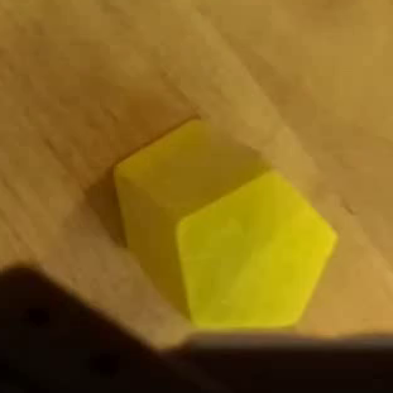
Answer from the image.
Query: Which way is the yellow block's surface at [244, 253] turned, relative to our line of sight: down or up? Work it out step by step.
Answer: Normal (right, down, forward): (0.37, 0.29, -0.88)
Result: down
